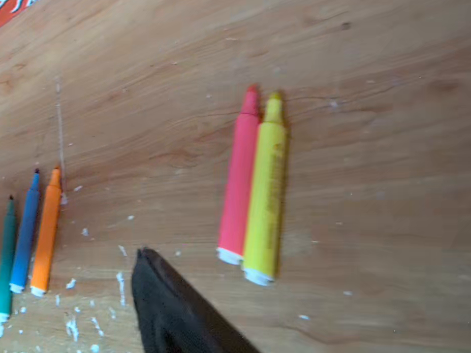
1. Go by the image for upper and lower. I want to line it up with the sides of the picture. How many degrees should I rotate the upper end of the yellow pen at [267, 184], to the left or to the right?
Turn it 5° left.
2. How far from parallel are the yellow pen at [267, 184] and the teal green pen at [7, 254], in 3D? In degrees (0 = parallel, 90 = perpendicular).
23°.
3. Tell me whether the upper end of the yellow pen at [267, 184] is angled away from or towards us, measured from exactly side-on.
Away.
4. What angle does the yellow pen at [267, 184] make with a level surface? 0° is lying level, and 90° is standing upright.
0°.
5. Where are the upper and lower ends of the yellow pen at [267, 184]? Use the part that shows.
[275, 92] and [257, 284]
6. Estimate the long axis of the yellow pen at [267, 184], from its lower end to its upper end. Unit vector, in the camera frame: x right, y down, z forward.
(0.18, -0.95, 0.27)
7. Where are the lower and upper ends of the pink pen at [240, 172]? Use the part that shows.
[228, 263] and [252, 85]
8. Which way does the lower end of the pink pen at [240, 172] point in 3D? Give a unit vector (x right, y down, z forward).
(-0.18, 0.94, -0.28)
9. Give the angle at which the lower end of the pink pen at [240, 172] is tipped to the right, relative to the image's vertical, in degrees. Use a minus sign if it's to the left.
-8
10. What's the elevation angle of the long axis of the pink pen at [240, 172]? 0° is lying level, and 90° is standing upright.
1°.
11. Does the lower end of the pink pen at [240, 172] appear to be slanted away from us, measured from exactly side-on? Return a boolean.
False
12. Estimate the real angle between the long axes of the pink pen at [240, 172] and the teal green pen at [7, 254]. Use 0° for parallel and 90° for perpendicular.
23°.
